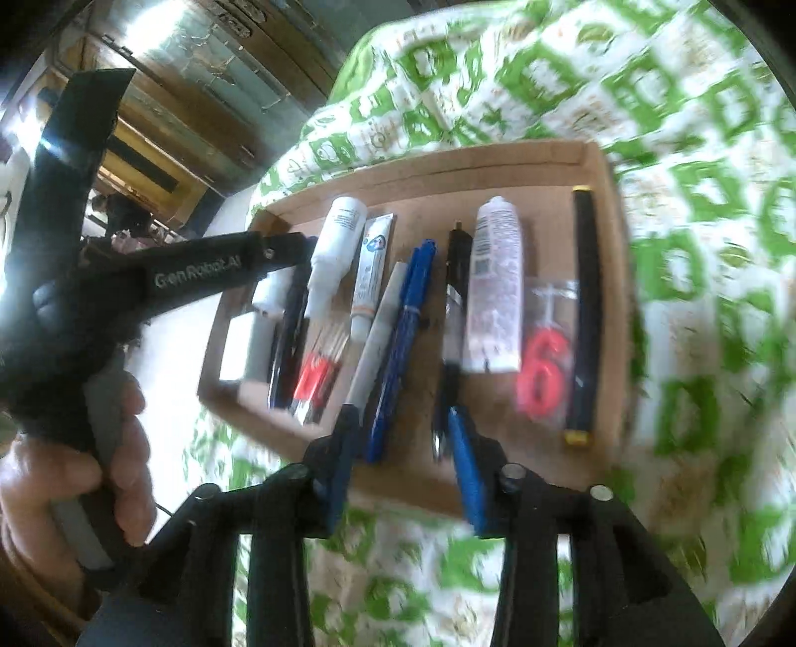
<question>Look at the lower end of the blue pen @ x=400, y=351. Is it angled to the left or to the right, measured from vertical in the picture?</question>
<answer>To the left</answer>
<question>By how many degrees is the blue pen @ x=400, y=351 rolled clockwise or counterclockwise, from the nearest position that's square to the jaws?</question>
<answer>Clockwise by 16°</answer>
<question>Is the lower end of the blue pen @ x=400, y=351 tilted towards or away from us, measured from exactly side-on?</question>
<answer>Towards us</answer>
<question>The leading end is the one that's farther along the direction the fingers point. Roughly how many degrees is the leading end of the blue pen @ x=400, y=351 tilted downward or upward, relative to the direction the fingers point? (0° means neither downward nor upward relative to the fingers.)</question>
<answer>Upward by 65°</answer>
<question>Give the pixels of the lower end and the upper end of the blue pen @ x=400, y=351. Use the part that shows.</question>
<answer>x=371, y=462 and x=429, y=239</answer>
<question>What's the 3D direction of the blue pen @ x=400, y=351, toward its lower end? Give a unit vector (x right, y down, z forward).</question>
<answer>(-0.25, 0.94, -0.22)</answer>
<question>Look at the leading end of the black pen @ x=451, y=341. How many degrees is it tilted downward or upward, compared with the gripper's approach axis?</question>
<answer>Upward by 62°</answer>
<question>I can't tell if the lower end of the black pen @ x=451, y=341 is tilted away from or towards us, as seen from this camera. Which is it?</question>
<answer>Towards us</answer>
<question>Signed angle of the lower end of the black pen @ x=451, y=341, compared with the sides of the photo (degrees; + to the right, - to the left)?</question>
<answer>-6</answer>
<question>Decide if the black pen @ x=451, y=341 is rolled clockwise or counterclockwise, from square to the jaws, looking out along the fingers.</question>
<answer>Clockwise</answer>
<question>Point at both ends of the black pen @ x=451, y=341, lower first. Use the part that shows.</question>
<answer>x=436, y=460 and x=462, y=221</answer>
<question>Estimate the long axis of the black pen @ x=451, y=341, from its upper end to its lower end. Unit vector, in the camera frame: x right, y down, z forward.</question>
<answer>(-0.14, 0.95, -0.27)</answer>
